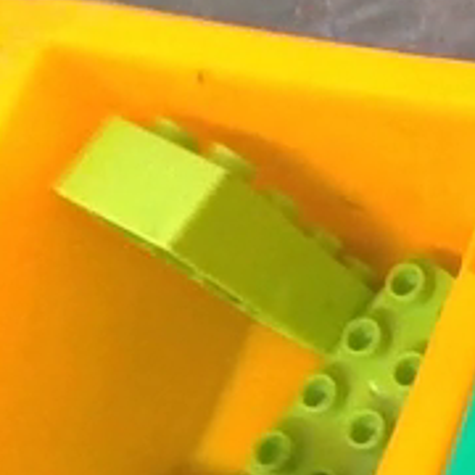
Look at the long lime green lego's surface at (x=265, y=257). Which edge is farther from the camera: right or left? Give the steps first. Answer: Normal (right, down, forward): (0.63, 0.35, -0.69)
Result: right
